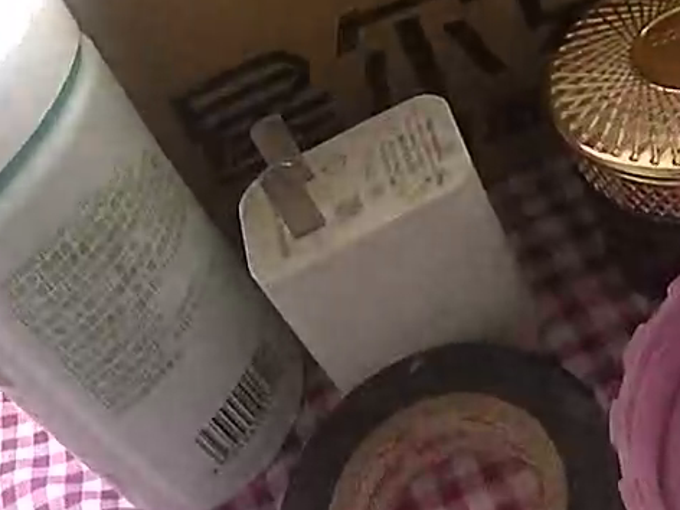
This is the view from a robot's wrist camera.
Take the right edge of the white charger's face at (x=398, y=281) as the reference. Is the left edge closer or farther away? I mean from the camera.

Closer

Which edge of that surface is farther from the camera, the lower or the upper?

The lower edge

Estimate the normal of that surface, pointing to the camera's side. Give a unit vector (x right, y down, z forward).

(0.14, 0.65, -0.75)

